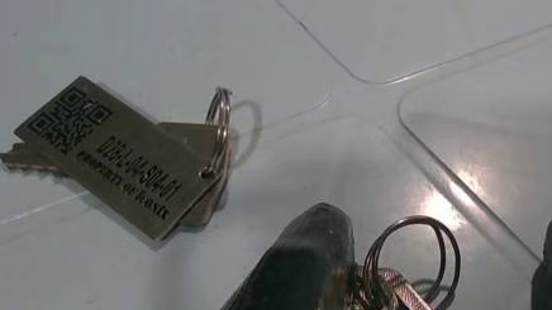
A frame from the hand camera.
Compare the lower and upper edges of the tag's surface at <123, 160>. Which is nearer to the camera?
The lower edge
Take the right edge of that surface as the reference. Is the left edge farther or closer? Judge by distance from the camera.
Farther
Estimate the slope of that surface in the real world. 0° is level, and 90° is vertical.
3 degrees
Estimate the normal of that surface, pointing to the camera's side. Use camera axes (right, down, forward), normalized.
[-0.18, -0.58, -0.80]
